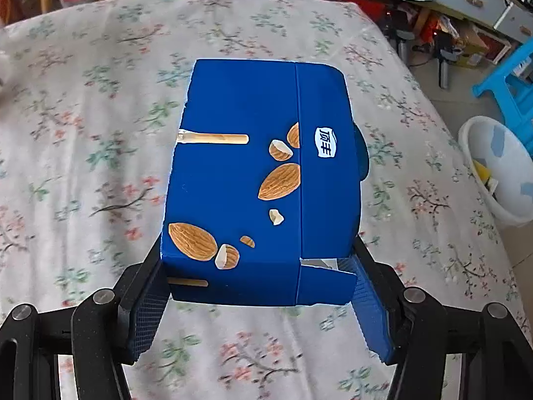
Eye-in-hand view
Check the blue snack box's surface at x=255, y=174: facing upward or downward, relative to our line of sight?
up
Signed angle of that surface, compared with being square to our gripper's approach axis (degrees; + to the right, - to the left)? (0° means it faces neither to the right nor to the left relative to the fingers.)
1
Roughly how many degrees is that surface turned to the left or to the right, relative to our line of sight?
1 deg right
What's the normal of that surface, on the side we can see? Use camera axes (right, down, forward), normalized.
x=0.05, y=-0.32, z=-0.95
